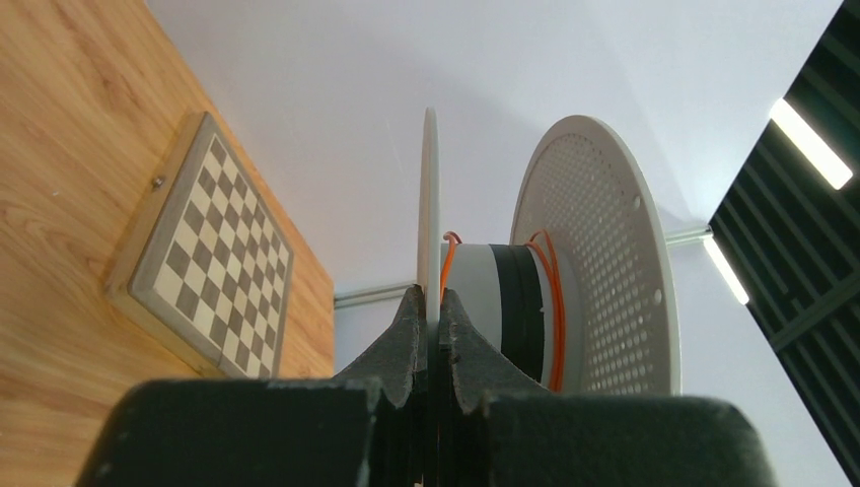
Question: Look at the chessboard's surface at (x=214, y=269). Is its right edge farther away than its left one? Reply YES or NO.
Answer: YES

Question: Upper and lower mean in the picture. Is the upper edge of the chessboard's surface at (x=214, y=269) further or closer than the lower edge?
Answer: Further

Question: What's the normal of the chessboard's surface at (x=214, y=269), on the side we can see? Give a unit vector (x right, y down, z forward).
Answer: [0.98, -0.19, -0.05]

